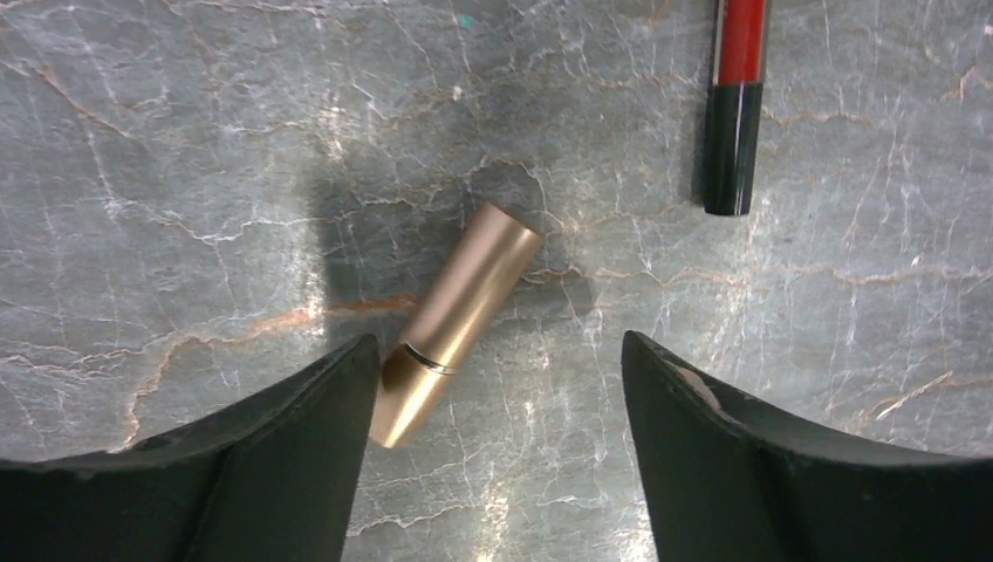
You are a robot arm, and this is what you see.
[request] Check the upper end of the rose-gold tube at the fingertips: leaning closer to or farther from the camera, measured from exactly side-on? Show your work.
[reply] Ends: upper (512, 217); lower (374, 441)
Axis, lower to upper (right, down, forward): x=0.52, y=-0.84, z=-0.15
Result: Closer to the camera.
